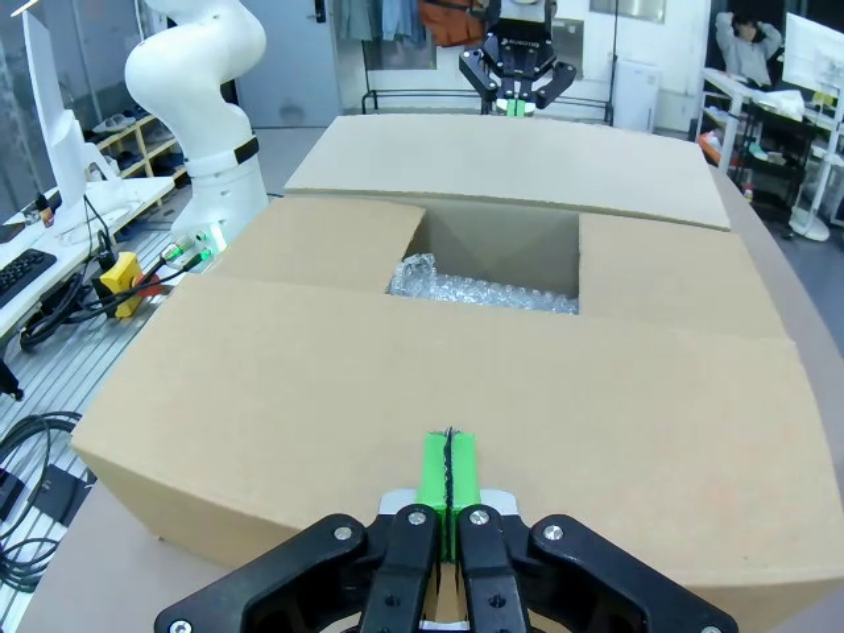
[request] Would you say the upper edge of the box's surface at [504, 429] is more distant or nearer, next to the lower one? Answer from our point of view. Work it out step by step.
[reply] Normal (right, down, forward): (-0.05, -0.73, -0.68)
Result: More distant
